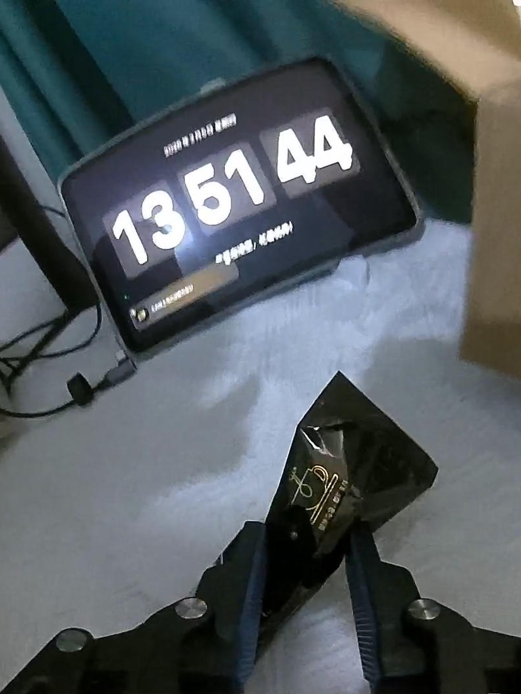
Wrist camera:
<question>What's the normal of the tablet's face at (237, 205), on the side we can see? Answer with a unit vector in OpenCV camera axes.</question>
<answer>(-0.07, 0.09, -0.99)</answer>
